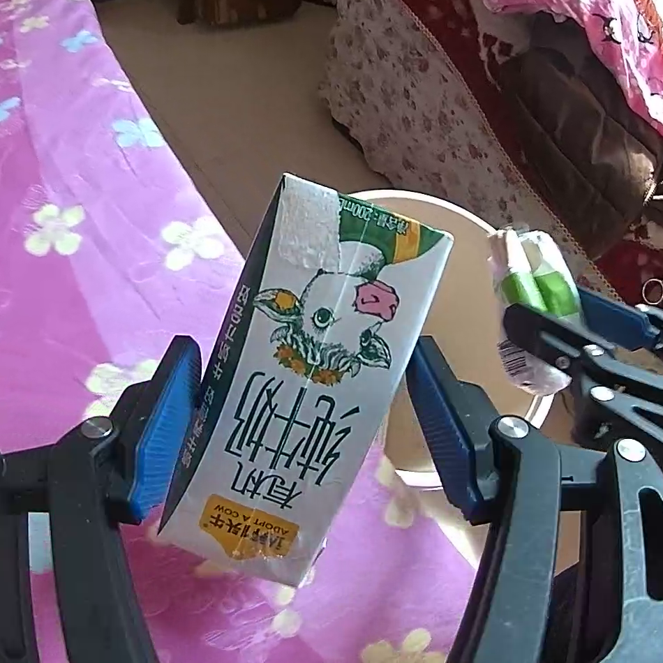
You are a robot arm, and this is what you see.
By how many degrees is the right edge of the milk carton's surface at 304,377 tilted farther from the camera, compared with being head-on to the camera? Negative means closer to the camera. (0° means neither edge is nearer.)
-5
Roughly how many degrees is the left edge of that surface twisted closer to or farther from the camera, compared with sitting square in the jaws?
7° farther from the camera
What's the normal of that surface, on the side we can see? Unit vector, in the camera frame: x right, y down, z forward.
(-0.03, 0.03, -1.00)
